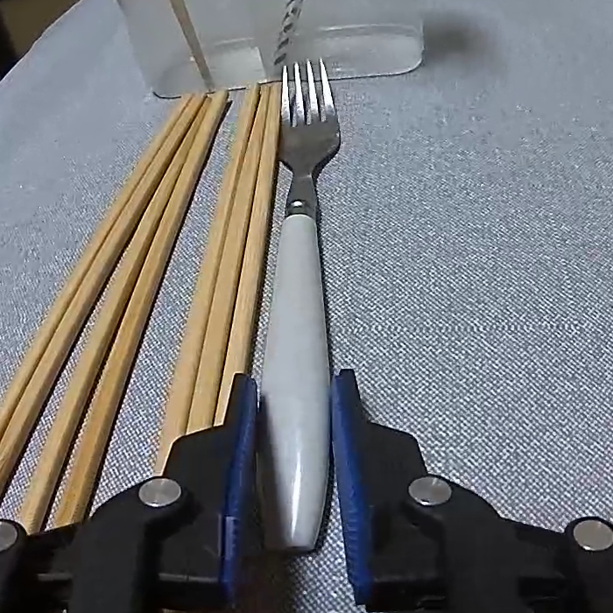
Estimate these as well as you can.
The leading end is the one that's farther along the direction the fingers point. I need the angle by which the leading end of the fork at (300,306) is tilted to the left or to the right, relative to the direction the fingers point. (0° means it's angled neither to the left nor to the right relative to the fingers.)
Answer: 3° right
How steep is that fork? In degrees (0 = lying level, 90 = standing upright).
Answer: 3°
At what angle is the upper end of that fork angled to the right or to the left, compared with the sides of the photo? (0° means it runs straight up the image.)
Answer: 2° right
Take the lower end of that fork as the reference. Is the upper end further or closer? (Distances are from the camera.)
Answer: further
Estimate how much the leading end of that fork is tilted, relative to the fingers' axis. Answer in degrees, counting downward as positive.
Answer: -30
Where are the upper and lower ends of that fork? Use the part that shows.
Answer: (309,61) and (289,551)
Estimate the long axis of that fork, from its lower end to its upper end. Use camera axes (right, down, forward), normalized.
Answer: x=0.02, y=-0.76, z=0.65
